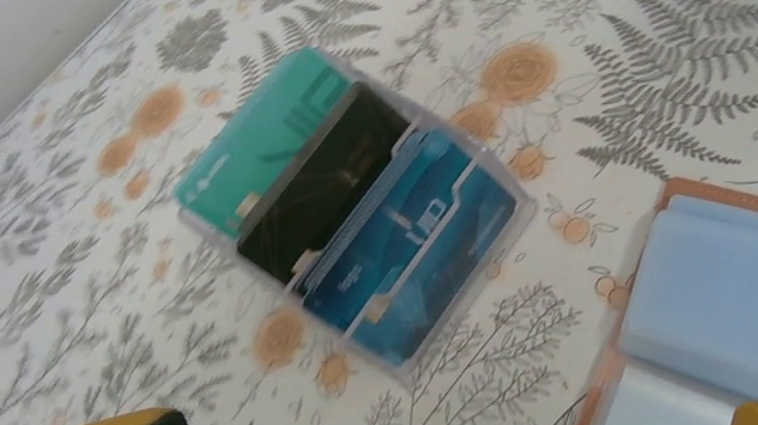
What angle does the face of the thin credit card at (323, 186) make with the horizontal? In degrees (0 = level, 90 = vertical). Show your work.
Normal (right, down, forward): x=0.23, y=0.05, z=-0.97
Up: x=-0.40, y=-0.41, z=-0.82
Result: 47°

